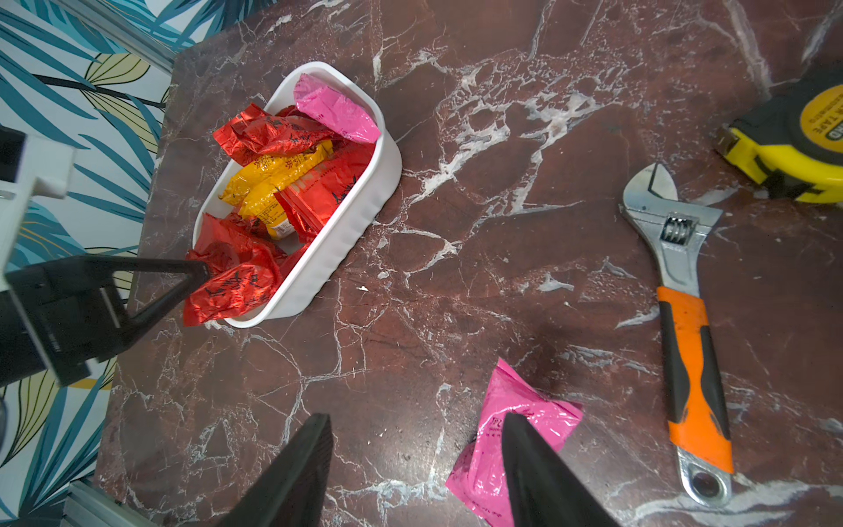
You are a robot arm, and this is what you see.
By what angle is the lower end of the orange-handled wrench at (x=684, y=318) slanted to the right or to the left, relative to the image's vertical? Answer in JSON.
{"direction": "right", "degrees": 8}
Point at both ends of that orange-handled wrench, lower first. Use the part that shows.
(x=712, y=507) and (x=661, y=162)
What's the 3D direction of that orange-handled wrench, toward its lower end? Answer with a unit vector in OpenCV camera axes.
x=-0.02, y=0.98, z=-0.19
